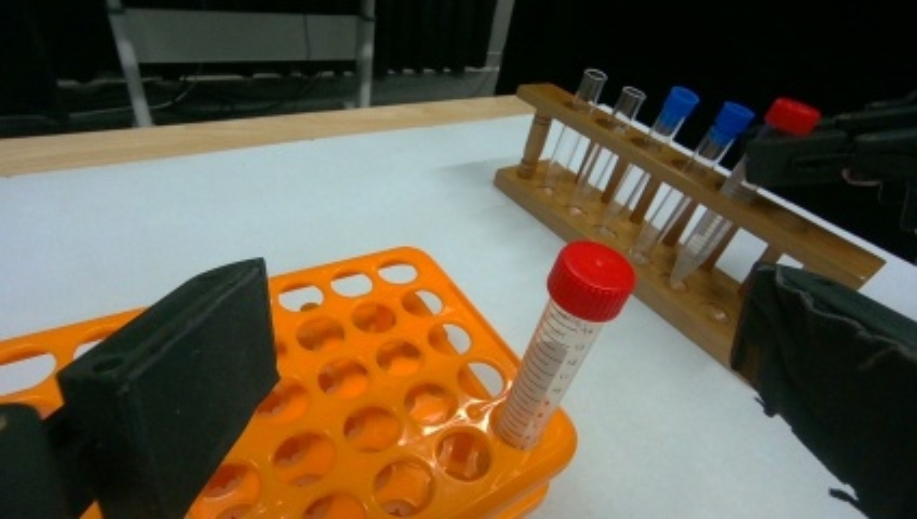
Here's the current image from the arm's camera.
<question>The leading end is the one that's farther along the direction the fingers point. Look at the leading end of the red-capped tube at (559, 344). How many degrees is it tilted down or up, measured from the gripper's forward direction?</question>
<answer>Down by 70°</answer>
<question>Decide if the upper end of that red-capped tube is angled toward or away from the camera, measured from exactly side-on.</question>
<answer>Toward</answer>
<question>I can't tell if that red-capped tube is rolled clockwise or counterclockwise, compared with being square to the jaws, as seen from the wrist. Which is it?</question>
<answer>Clockwise</answer>
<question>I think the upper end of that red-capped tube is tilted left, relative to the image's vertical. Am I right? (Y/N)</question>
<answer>N</answer>
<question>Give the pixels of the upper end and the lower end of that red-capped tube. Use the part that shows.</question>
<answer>(608, 247) and (509, 444)</answer>
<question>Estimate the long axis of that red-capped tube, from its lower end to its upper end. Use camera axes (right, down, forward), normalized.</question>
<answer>x=0.20, y=-0.78, z=-0.60</answer>
